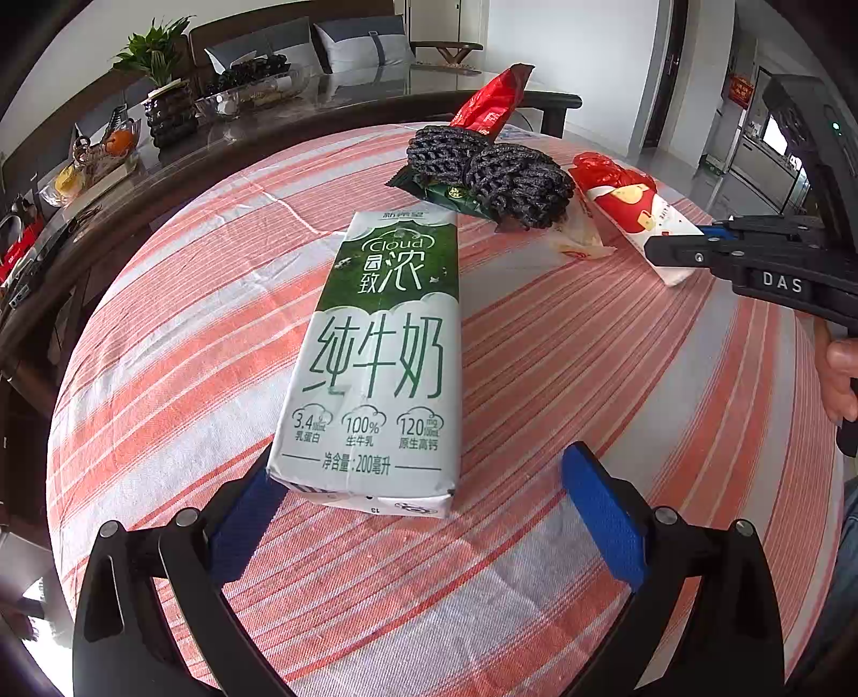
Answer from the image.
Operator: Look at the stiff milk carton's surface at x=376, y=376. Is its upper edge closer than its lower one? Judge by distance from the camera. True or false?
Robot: False.
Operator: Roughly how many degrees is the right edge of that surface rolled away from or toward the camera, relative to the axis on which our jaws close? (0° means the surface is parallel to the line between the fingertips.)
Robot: 5 degrees toward.
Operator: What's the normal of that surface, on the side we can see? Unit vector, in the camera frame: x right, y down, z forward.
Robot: (-0.06, -0.59, -0.80)
